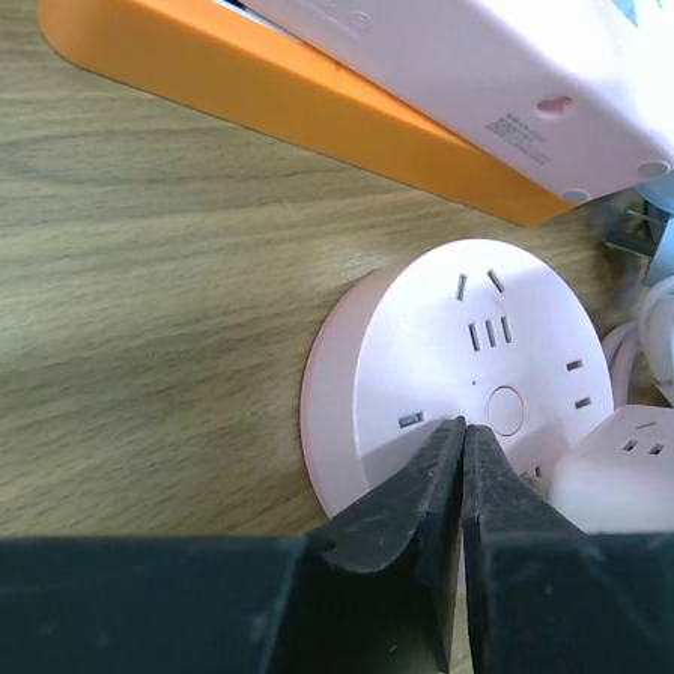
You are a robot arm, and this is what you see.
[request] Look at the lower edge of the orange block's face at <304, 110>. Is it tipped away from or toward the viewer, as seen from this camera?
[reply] away from the viewer
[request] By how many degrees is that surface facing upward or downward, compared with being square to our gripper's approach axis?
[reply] 30° downward
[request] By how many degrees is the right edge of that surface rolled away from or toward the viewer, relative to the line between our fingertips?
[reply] 0°
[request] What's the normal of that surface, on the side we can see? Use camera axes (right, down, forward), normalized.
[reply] [-0.04, 0.98, -0.20]
